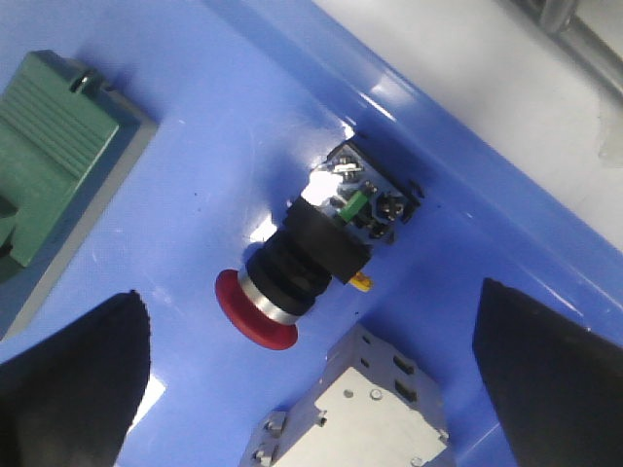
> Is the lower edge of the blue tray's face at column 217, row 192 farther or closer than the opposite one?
Farther.
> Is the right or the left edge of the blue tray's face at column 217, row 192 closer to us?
The right edge.
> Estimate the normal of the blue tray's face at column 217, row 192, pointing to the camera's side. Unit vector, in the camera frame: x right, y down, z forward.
x=-0.17, y=0.22, z=-0.96
